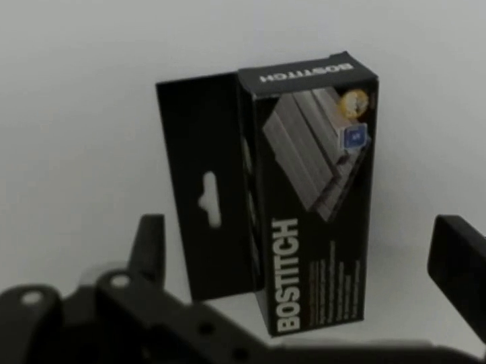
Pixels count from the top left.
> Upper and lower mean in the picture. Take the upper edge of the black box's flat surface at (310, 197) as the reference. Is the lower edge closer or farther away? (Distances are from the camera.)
farther away
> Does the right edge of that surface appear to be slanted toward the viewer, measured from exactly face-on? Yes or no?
no
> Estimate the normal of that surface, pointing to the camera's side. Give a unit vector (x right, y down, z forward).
x=0.16, y=0.48, z=-0.86
